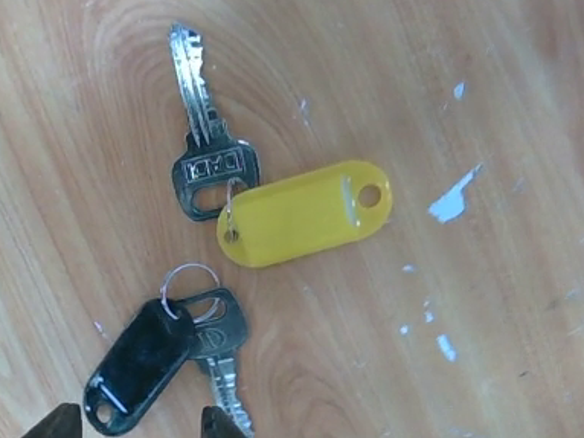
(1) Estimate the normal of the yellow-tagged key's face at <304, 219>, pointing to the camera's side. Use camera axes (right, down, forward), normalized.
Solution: x=0.11, y=0.09, z=-0.99
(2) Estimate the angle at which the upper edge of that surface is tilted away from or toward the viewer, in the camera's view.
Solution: Toward by 5 deg
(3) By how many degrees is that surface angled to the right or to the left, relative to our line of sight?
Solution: Right by 7 deg
